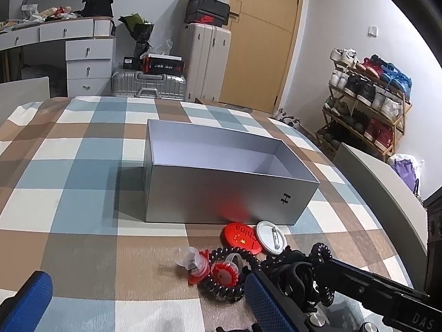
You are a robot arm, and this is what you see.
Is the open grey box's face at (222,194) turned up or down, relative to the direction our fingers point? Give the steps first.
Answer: Normal (right, down, forward): [0.30, 0.54, -0.79]
Fingers: [-0.32, -0.08, 0.94]
Result: down
